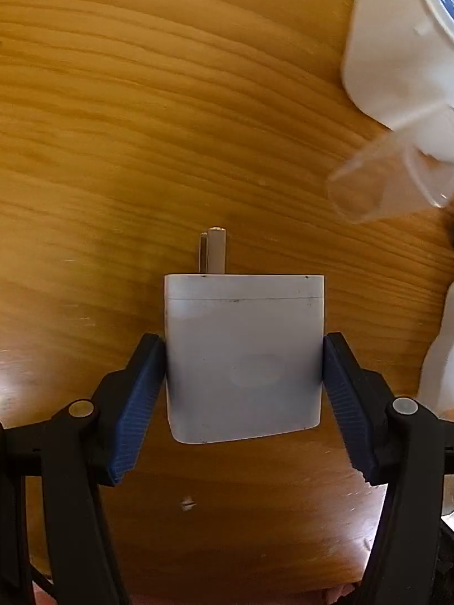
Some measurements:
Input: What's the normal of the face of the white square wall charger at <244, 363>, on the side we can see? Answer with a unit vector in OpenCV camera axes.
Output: x=0.21, y=0.10, z=-0.97
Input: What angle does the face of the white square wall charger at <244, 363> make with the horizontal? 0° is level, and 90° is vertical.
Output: 1°
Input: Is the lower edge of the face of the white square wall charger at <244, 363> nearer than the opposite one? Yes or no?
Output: no
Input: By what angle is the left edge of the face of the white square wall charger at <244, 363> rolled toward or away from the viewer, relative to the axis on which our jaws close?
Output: 13° toward the viewer
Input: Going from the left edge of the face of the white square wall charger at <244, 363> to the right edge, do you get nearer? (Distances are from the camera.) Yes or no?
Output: no
